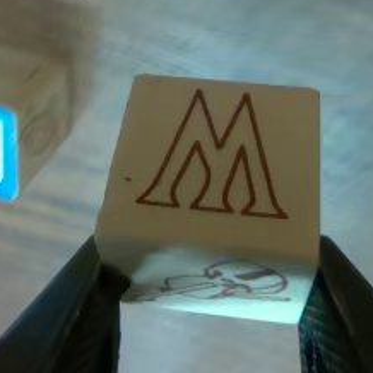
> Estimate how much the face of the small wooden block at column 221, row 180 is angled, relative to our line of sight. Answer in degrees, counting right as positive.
-2
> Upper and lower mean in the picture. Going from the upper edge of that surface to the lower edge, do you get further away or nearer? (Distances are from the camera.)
nearer
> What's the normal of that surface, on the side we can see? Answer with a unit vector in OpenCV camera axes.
x=-0.08, y=-0.47, z=-0.88
